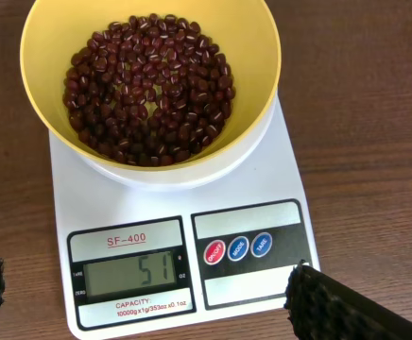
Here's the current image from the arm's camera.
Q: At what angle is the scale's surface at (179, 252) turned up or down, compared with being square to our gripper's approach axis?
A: Up by 34 degrees
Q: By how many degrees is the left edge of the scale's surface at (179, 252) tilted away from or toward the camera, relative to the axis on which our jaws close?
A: Toward the camera by 3 degrees
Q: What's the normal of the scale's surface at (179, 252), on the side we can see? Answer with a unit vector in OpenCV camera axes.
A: x=0.22, y=-0.15, z=-0.96
